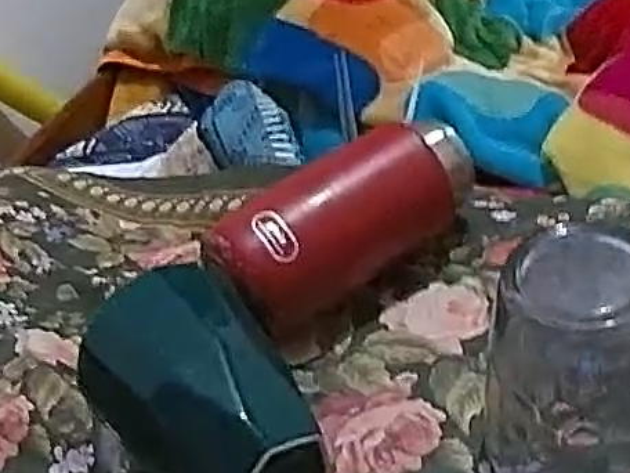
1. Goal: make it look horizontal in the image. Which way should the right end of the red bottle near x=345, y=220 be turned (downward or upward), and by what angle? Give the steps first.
Ends: right x=466, y=148; left x=227, y=296
Result: turn it 32 deg down
